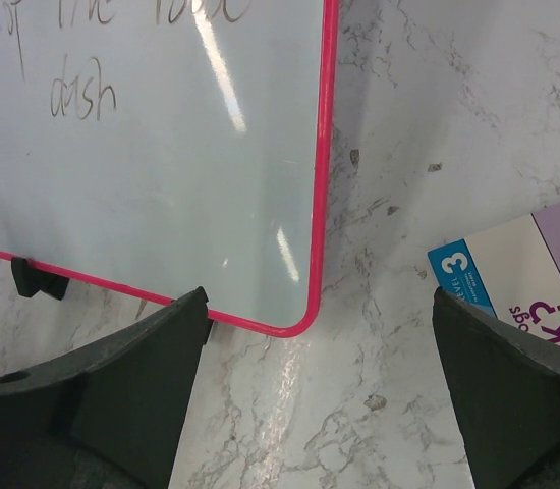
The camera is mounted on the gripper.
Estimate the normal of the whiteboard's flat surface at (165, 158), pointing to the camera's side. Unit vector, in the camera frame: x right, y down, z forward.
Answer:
(-0.47, 0.27, -0.84)
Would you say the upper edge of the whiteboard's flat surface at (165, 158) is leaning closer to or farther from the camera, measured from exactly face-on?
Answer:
closer to the camera
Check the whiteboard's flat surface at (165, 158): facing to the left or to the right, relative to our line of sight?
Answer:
to the left
